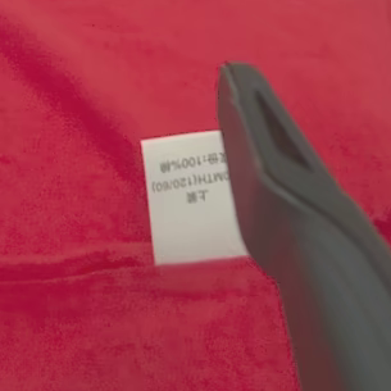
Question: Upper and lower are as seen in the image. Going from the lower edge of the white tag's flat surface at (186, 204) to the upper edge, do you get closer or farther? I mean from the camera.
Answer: closer

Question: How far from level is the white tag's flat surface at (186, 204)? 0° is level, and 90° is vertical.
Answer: 52 degrees

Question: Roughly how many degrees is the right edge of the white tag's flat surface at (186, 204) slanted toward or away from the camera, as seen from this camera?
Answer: 7 degrees away

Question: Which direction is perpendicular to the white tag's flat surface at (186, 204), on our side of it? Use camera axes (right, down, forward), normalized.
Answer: (0.13, 0.22, -0.97)

